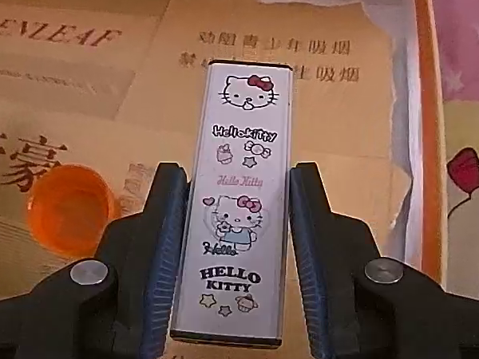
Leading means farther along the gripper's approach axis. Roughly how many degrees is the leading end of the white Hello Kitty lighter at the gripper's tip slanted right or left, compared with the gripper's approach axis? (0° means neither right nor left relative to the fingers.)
Right by 5°.

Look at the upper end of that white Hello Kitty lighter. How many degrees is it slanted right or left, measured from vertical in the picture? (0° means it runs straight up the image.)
Right by 4°.

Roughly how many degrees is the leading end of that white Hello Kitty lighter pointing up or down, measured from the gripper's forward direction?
Up by 36°.

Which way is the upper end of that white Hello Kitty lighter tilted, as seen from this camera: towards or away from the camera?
Away.

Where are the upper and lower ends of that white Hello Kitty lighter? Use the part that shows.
<248, 61> and <227, 346>

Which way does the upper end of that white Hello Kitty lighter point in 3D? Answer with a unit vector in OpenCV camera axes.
[0.07, -0.91, 0.41]

